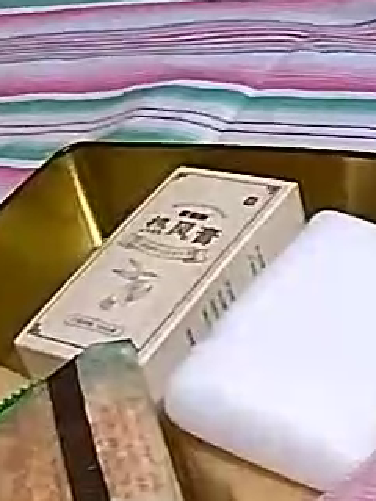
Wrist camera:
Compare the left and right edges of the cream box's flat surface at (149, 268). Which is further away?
left

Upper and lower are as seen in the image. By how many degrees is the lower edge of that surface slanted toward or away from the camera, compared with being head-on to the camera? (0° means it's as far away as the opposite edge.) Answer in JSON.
{"direction": "toward", "degrees": 53}

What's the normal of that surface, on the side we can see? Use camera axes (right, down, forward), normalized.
[-0.25, -0.78, -0.58]

